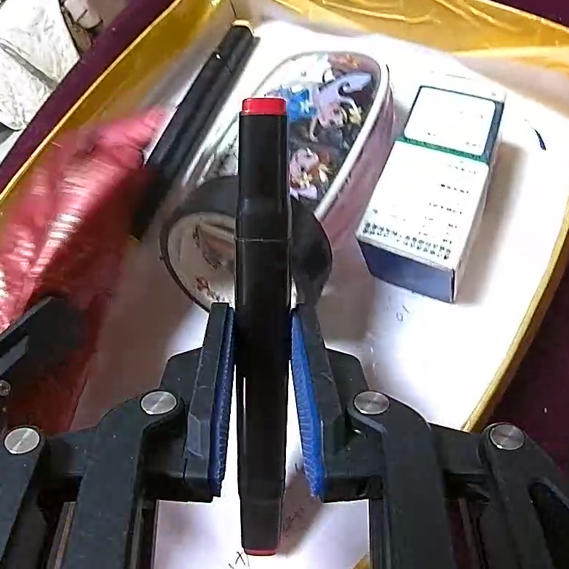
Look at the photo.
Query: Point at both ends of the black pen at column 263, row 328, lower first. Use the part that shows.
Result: column 263, row 554 and column 262, row 97
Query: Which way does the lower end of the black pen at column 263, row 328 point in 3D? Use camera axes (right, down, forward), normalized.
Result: x=0.00, y=0.99, z=0.14
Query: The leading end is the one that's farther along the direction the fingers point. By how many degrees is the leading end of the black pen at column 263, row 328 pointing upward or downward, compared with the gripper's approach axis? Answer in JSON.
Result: {"direction": "up", "degrees": 72}
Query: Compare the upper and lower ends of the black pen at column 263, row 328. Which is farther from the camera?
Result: lower
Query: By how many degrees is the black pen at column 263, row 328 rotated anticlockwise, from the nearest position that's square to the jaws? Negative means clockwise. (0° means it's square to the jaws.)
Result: 1
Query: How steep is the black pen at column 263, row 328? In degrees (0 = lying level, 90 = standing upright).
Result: 26°
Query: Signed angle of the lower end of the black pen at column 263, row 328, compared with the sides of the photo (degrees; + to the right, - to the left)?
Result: 0
